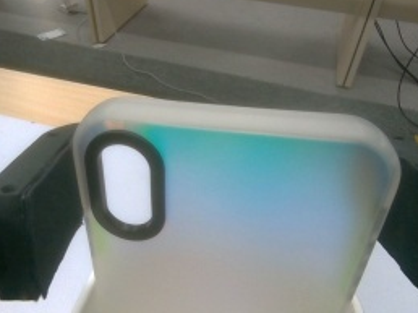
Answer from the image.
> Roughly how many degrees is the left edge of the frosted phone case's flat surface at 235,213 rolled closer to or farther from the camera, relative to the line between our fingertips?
farther by 5°
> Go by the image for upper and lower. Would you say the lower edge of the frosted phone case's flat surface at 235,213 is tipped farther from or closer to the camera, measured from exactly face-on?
farther
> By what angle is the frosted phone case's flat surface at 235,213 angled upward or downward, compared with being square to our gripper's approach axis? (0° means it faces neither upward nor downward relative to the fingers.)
down by 8°
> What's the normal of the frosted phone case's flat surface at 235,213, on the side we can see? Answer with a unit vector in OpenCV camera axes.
(-0.04, 0.53, -0.85)
